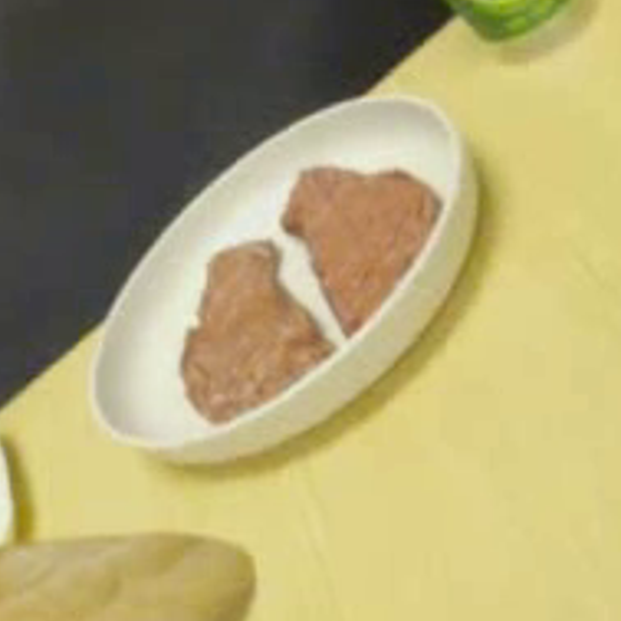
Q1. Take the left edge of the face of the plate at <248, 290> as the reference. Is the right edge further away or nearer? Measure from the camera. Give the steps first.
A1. Normal (right, down, forward): [-0.59, -0.59, -0.56]
Result: nearer

